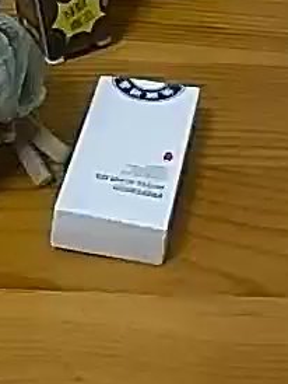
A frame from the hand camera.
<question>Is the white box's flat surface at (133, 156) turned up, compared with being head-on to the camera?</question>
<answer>yep</answer>
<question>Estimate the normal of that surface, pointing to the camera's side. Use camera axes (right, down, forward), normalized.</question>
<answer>[0.05, -0.70, -0.72]</answer>
